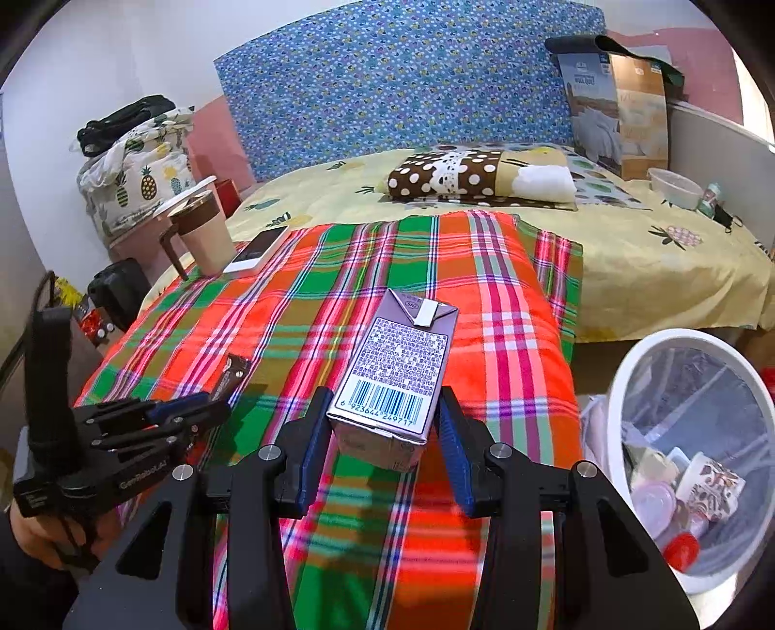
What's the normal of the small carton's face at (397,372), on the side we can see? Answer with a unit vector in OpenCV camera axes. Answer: x=0.02, y=-0.68, z=-0.74
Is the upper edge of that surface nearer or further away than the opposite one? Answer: Further away
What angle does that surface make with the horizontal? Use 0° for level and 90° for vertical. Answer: 14 degrees
